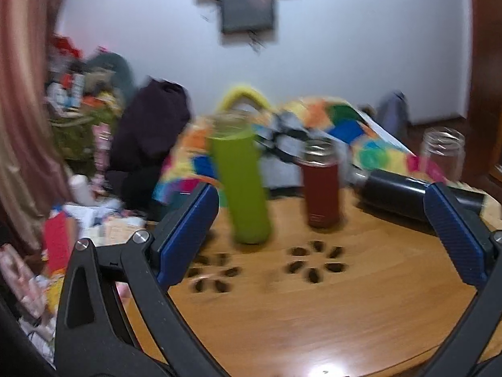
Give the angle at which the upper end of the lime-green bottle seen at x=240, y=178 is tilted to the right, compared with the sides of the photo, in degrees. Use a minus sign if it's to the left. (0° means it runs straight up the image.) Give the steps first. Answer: Ends: upper x=229, y=111; lower x=257, y=244
Result: -12
